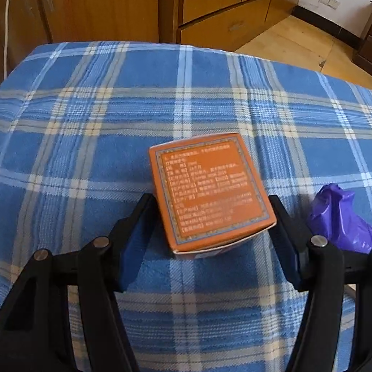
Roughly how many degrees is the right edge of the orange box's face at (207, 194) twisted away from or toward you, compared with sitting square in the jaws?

5° away

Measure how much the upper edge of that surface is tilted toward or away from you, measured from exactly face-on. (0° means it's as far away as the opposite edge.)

21° away

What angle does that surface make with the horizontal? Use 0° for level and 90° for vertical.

2°

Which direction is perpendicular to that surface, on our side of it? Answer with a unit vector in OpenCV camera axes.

(0.00, -0.39, -0.92)

